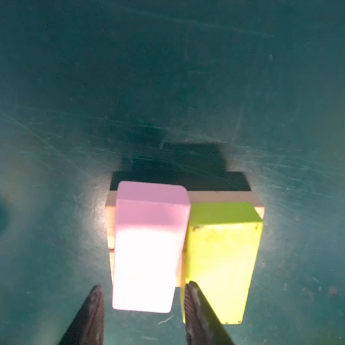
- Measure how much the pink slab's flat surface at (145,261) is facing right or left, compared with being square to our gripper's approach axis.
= 2° left
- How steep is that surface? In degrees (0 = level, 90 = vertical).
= 1°
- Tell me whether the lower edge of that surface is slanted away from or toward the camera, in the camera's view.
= away from the camera
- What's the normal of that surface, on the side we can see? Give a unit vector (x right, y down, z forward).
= x=0.10, y=0.42, z=-0.90
